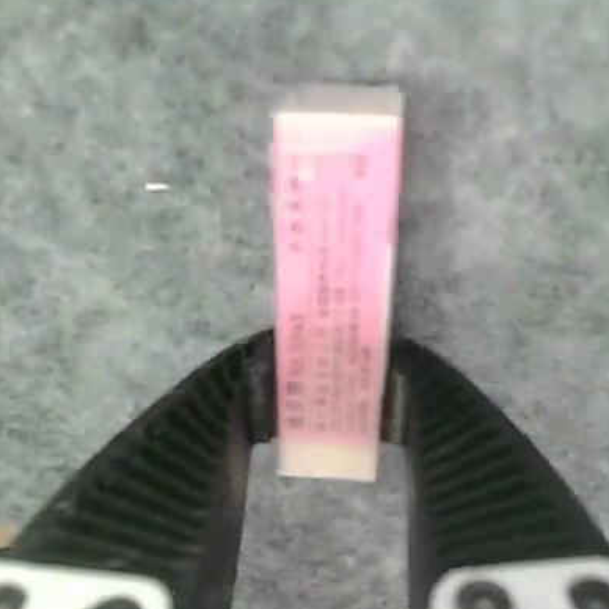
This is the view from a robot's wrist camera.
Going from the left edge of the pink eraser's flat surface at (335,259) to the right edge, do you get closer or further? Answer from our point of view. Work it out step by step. Normal (right, down, forward): (-0.16, 0.60, -0.79)
Result: closer
